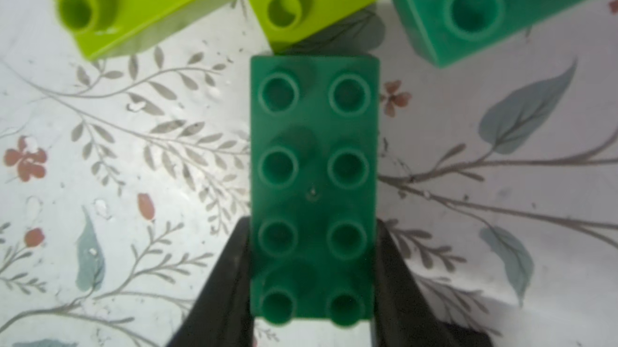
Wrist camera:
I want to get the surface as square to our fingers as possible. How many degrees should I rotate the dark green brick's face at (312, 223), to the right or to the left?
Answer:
0°
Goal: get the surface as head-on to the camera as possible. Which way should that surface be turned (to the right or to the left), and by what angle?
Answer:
0°
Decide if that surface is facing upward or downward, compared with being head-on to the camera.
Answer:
down
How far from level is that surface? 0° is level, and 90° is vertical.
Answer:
9°
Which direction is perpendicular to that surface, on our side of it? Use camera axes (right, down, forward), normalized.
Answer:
(-0.01, 0.34, -0.94)
